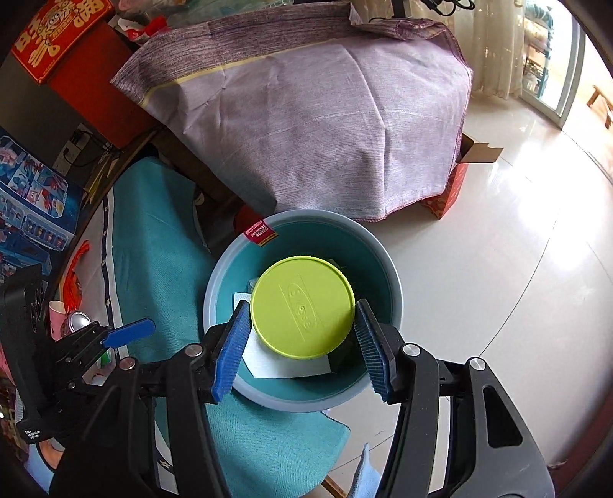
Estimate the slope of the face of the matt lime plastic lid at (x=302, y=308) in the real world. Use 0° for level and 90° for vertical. 20 degrees
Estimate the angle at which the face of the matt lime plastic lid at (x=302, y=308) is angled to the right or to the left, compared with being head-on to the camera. 1 degree left
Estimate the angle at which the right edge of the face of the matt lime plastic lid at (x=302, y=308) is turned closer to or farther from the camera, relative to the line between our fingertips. 1 degree closer
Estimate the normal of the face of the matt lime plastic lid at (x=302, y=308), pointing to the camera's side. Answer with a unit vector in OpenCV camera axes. [0.00, -0.21, -0.98]
